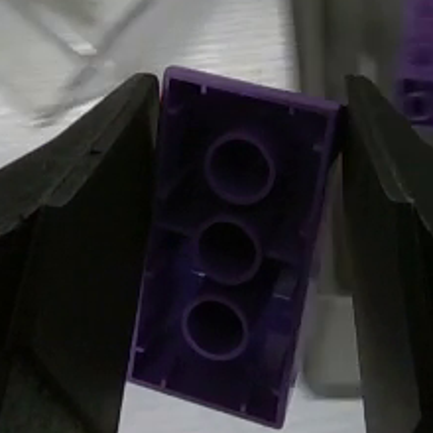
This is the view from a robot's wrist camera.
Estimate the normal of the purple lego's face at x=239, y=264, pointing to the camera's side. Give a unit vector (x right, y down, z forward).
x=-0.20, y=0.29, z=-0.94
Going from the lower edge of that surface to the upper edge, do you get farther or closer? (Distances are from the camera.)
closer
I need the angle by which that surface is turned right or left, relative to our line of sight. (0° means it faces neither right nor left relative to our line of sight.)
11 deg left
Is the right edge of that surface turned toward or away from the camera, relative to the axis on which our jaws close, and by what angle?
7 deg toward
